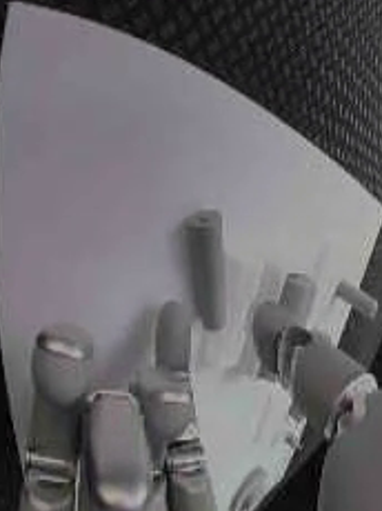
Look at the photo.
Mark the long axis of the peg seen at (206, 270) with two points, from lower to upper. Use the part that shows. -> (213, 330) and (199, 210)
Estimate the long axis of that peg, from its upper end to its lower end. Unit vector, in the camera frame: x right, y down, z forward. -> x=0.15, y=0.86, z=0.48
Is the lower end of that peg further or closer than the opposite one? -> Further.
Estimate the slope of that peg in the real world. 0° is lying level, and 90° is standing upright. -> 1°.
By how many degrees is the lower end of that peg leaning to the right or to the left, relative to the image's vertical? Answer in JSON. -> {"direction": "right", "degrees": 7}
